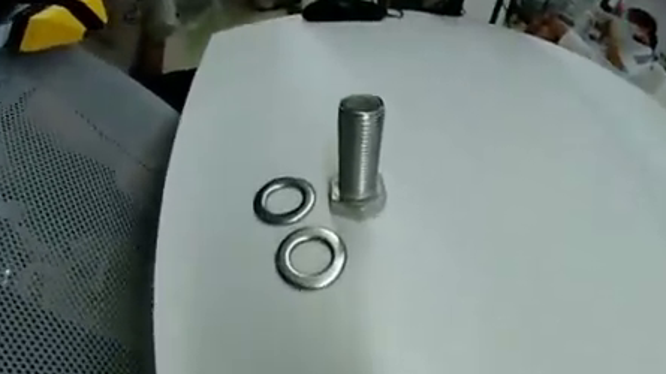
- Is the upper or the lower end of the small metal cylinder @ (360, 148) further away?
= lower
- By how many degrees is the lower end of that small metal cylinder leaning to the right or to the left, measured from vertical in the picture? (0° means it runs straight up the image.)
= 2° left
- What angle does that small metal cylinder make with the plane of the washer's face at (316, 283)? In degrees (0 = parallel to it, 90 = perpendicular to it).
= 88°
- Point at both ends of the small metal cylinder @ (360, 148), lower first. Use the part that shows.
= (358, 202) and (362, 94)
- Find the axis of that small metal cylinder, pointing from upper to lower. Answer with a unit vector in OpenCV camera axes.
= [0.04, 0.70, 0.72]
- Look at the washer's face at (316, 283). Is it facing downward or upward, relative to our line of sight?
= up
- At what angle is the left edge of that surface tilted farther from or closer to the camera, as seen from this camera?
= 5° farther
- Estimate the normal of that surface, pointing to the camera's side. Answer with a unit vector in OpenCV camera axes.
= [-0.03, -0.67, -0.75]
